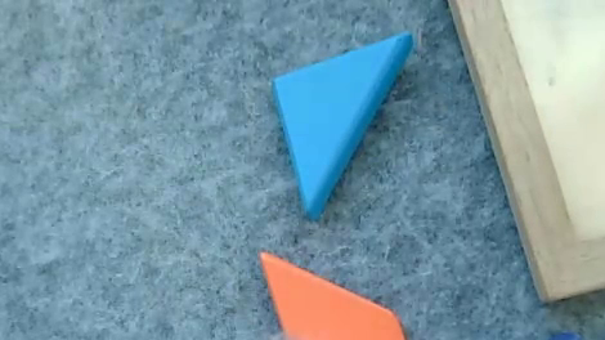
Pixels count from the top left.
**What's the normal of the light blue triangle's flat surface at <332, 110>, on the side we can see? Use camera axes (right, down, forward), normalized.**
[-0.22, -0.29, -0.93]

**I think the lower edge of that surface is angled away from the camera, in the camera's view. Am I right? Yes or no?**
No

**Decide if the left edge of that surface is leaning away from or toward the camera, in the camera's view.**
Away

